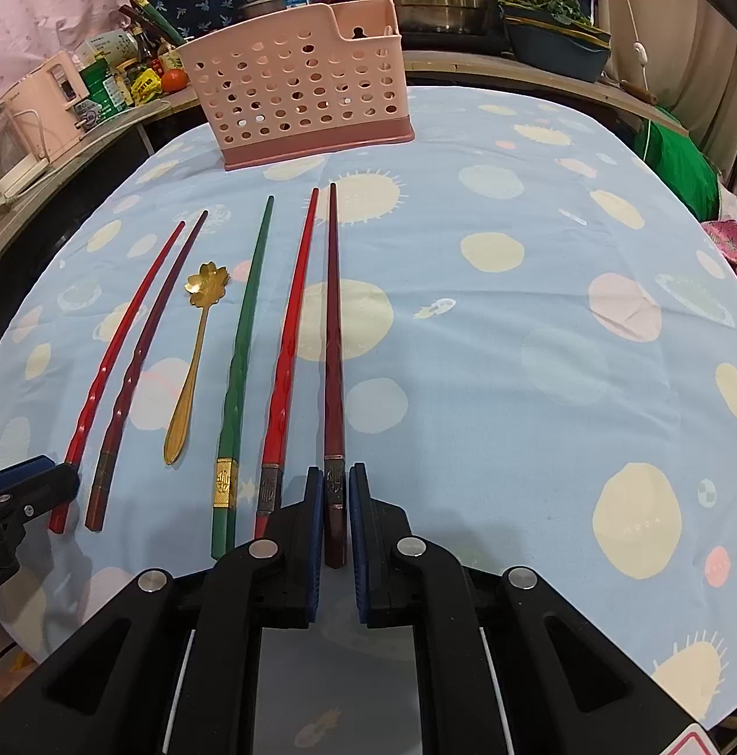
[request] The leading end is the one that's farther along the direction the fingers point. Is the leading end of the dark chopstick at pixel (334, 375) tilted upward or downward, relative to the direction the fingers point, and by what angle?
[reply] 45 deg up.
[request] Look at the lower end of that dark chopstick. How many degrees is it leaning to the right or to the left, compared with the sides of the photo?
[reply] 1 deg right.
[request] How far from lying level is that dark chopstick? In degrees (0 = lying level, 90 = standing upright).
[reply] 1 deg.
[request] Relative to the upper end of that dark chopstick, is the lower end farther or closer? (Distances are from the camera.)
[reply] Closer.
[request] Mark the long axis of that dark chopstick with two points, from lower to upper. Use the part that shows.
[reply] (336, 568) and (332, 183)
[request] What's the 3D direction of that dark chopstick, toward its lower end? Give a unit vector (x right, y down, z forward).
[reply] (0.06, 0.84, -0.54)
